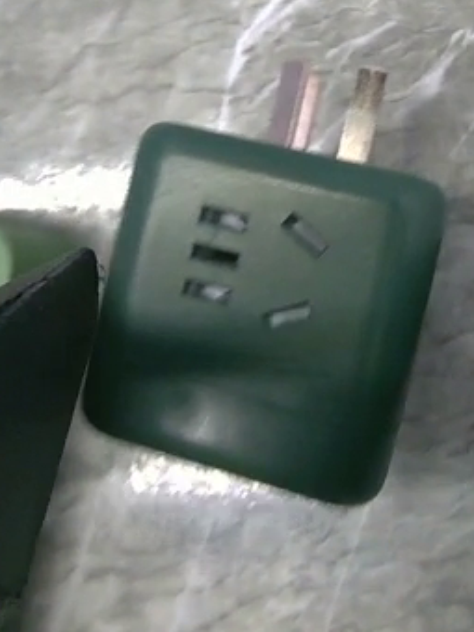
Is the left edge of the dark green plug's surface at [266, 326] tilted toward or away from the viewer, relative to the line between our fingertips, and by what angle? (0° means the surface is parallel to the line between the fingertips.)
away from the viewer by 9°
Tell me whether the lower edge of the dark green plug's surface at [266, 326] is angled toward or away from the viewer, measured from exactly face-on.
away from the viewer
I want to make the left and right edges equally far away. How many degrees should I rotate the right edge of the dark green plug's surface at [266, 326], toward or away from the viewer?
turn it away from the viewer by 14°
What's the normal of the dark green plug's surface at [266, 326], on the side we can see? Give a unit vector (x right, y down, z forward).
[-0.28, 0.15, -0.95]
